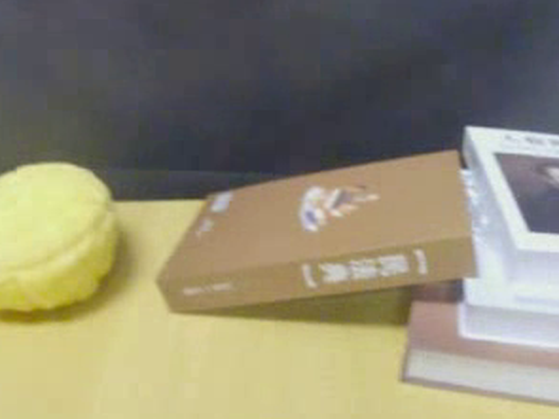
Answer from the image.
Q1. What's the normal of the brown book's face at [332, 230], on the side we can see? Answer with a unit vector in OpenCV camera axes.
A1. (-0.33, -0.86, -0.40)

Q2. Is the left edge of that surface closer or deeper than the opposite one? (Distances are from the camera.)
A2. Deeper

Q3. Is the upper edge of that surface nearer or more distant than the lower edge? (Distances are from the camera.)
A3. More distant

